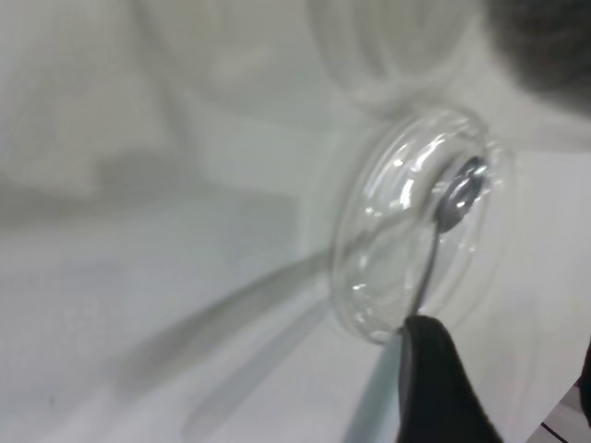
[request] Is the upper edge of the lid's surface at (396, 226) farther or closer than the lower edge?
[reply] closer
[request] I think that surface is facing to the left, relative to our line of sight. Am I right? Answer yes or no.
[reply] no
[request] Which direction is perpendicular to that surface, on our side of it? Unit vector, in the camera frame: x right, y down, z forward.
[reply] x=0.71, y=0.28, z=-0.64
